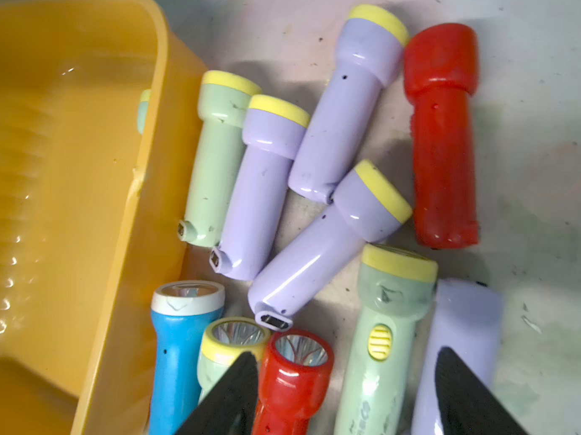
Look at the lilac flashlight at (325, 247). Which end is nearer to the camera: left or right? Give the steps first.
Ends: right (391, 184); left (253, 316)
Axis, left to right (right, down, forward): x=0.67, y=-0.65, z=-0.36
Result: Right
